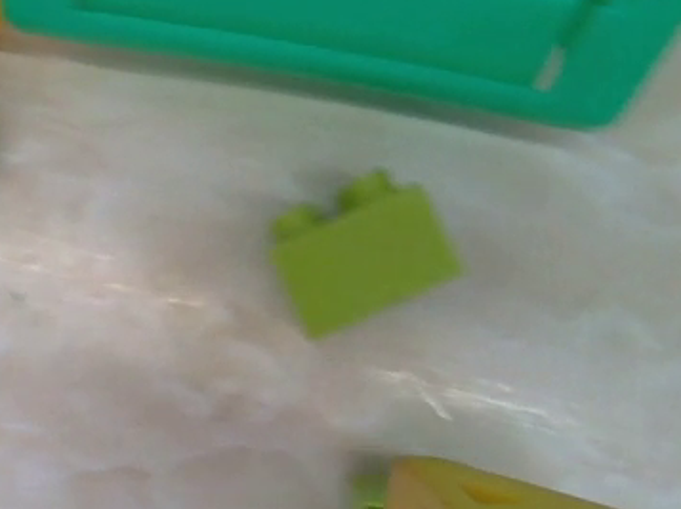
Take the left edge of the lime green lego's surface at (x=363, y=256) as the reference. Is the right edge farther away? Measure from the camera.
yes
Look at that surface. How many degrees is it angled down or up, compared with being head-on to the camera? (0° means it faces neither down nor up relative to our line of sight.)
up by 1°
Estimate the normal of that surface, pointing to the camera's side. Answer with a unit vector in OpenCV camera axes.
[0.13, -0.02, -0.99]
